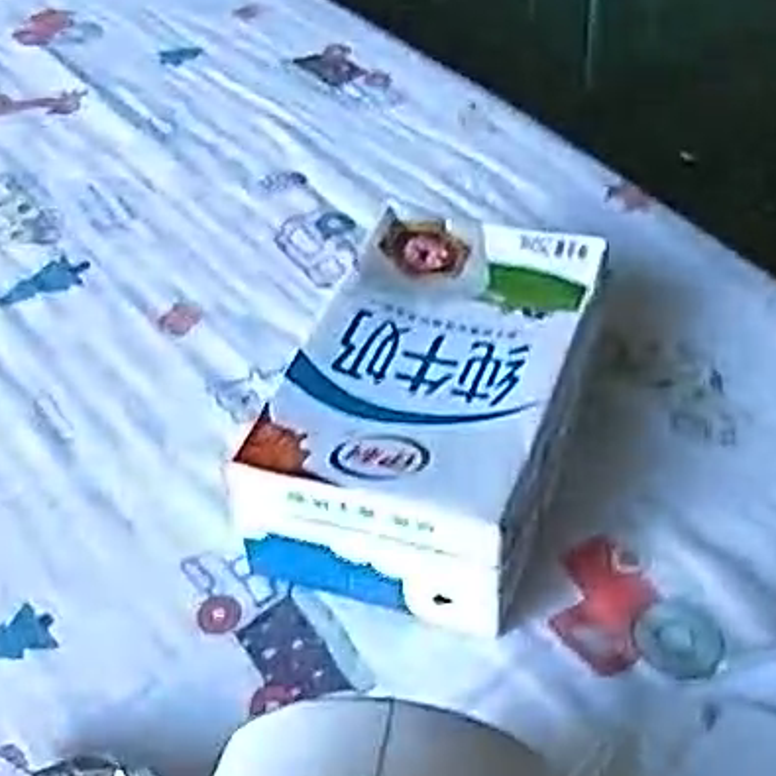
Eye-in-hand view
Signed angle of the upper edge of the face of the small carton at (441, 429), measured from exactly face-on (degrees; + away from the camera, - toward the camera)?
48
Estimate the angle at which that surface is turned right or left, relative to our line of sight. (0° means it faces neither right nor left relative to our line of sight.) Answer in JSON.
{"direction": "left", "degrees": 2}
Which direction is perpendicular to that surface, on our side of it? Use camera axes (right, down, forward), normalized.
(-0.06, -0.77, -0.64)
